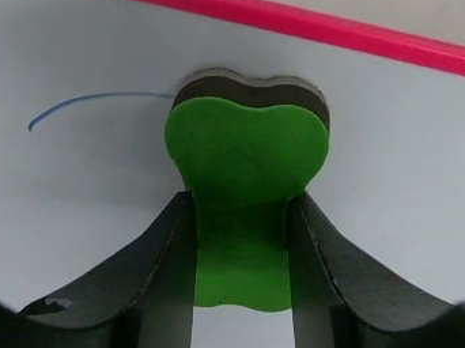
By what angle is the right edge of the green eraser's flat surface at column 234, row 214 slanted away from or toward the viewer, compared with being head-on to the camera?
toward the viewer by 3°
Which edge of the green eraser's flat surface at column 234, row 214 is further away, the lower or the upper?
the lower edge
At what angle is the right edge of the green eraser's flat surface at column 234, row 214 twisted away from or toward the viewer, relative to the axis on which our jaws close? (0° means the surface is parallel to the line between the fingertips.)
toward the viewer by 1°
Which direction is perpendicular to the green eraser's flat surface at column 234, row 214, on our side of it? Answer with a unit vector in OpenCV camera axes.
[-0.05, 0.53, -0.85]
